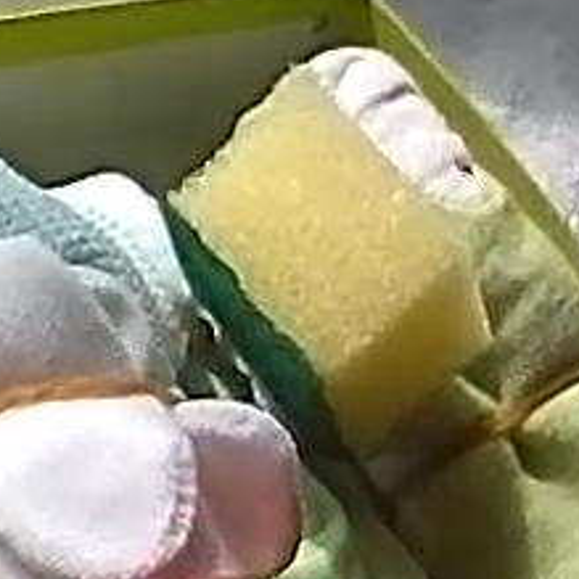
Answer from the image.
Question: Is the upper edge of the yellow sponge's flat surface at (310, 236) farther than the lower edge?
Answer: Yes.

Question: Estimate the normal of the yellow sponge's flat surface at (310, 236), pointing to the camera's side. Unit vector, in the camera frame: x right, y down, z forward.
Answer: x=-0.24, y=-0.21, z=-0.95

